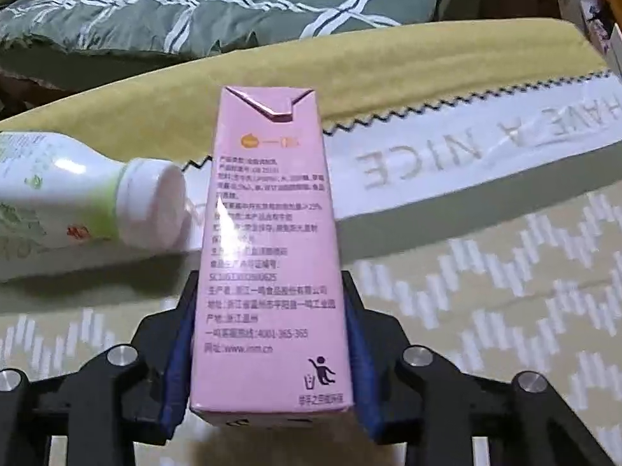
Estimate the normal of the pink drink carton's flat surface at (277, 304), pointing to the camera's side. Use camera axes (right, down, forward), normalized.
[0.10, -0.59, -0.80]

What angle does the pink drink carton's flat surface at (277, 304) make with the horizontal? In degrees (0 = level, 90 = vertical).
11 deg.

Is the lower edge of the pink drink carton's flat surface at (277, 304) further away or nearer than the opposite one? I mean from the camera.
Nearer.

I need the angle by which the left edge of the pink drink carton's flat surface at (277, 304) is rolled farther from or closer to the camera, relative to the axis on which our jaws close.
0 deg.

